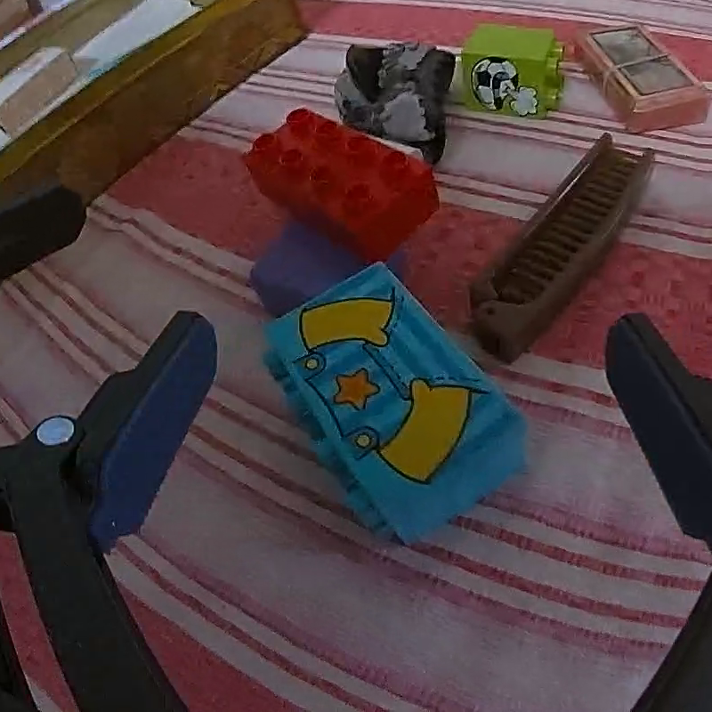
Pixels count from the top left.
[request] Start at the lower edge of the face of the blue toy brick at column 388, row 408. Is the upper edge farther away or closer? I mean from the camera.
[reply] Farther away.
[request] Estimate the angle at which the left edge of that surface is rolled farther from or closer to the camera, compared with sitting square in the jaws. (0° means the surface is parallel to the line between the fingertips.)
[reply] Farther from the camera by 9°.
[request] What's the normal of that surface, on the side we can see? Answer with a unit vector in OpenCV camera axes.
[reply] (-0.22, -0.51, -0.83)
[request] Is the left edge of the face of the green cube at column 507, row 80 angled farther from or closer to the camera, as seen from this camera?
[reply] Farther from the camera.
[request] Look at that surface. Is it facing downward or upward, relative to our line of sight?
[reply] Downward.
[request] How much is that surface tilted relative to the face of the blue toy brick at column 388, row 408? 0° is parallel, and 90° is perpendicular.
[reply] 86°.
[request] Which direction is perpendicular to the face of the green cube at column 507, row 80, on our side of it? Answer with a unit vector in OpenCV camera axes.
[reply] (-0.45, 0.78, -0.44)
